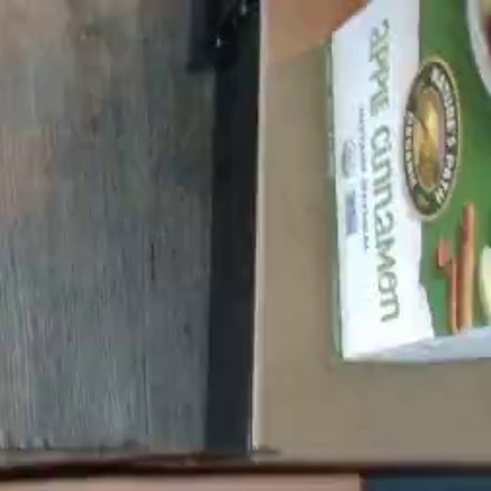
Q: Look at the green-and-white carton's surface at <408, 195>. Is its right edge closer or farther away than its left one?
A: closer
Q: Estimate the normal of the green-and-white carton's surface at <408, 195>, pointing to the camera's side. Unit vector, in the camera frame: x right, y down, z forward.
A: x=-0.95, y=0.01, z=-0.32
